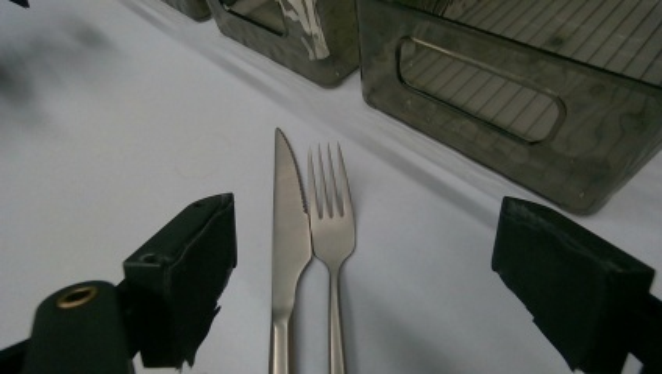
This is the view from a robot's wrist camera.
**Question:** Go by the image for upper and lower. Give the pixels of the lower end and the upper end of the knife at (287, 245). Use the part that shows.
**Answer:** (283, 373) and (291, 130)

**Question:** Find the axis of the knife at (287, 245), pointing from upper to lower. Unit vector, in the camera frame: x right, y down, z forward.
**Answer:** x=0.04, y=0.84, z=-0.55

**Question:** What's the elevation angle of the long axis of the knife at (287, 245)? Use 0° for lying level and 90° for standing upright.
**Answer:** 0°

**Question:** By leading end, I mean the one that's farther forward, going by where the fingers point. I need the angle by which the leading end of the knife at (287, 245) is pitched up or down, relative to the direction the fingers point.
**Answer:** Up by 40°

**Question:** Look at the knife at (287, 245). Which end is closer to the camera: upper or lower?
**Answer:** Lower

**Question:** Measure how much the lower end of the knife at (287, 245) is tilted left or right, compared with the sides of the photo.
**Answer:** Left by 2°

